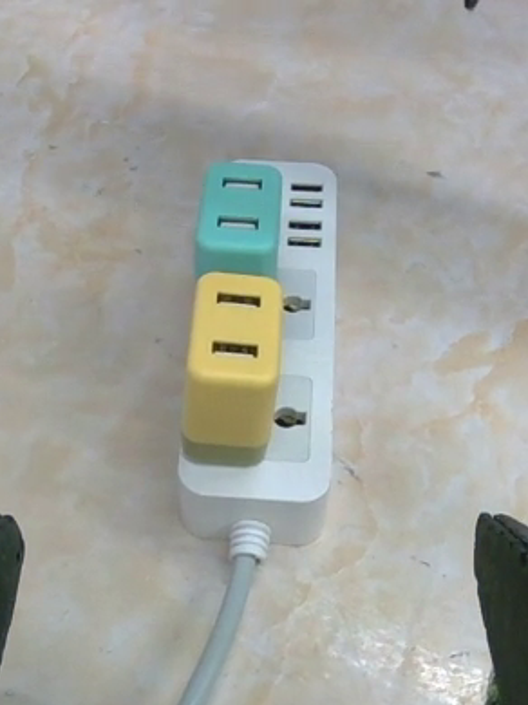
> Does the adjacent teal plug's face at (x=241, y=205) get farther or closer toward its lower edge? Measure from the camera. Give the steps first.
Normal (right, down, forward): [0.04, -0.62, -0.79]
Result: closer
